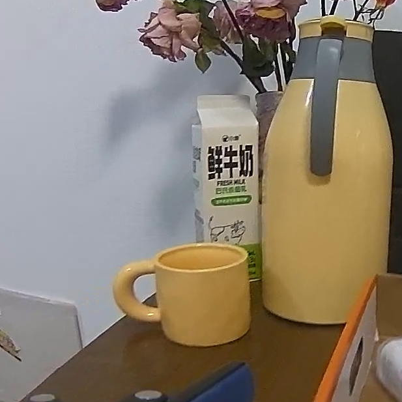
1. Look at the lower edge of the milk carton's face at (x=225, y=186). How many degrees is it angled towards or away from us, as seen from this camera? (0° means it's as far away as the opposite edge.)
7 degrees away from us
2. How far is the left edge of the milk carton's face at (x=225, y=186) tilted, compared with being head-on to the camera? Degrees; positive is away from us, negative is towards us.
-8
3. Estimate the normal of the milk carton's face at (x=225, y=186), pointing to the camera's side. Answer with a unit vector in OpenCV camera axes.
(0.08, 0.15, -0.98)
